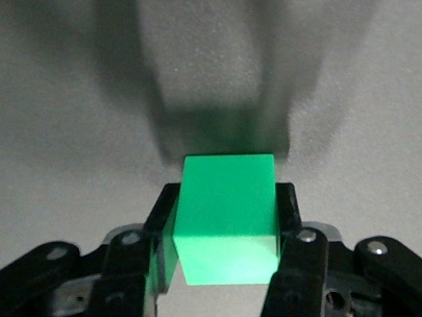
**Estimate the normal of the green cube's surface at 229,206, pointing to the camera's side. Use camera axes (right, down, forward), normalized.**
(-0.10, -0.63, -0.77)

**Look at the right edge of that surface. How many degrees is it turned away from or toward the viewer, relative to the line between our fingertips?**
0°

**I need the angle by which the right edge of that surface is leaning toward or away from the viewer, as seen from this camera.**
toward by 5°

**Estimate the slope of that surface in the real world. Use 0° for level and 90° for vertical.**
89°

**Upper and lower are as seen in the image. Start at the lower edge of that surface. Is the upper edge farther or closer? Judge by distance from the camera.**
farther

